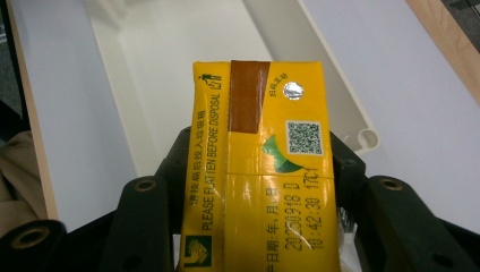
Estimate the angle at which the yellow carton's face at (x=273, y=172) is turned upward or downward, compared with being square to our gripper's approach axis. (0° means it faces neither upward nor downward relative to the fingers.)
38° upward
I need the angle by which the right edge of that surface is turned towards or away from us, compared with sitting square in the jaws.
1° towards us
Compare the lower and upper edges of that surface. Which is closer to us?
the lower edge
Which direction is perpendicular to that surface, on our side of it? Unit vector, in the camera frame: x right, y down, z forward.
(0.00, -0.34, -0.94)
